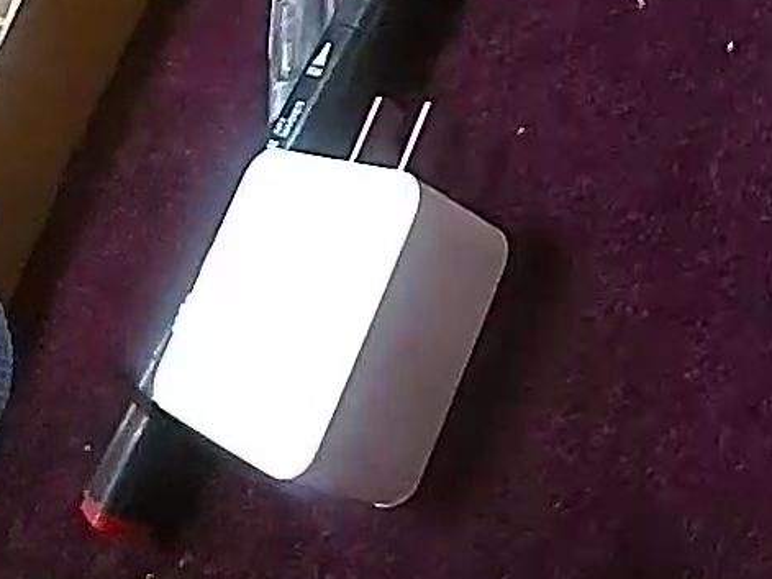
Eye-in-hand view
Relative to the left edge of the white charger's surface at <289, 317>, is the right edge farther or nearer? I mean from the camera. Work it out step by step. Normal (right, down, forward): [-0.66, -0.32, -0.68]
Result: Nearer
